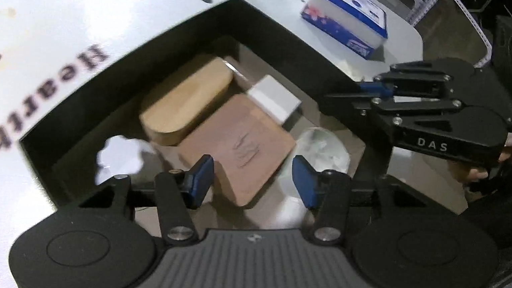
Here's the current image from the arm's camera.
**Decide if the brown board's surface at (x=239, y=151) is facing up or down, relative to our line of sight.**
Up

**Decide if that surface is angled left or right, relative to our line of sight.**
Right

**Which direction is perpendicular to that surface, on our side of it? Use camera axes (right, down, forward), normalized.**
x=0.30, y=-0.37, z=-0.88

